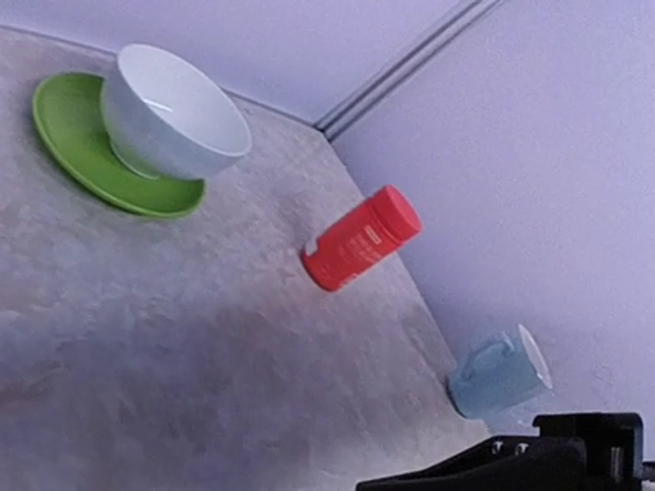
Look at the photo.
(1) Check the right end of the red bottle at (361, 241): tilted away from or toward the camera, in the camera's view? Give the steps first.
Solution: Ends: right (410, 205); left (311, 277)
Axis, left to right (right, down, forward): x=0.74, y=-0.56, z=-0.37
Result: toward the camera
